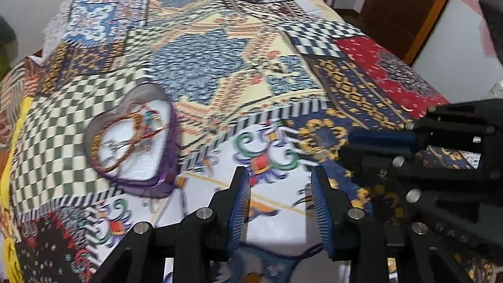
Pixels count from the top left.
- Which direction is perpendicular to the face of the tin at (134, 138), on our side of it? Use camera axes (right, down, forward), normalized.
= x=-0.10, y=-0.50, z=-0.86
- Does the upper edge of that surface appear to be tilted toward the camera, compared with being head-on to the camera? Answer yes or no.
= No
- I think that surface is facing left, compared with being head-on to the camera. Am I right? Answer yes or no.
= Yes
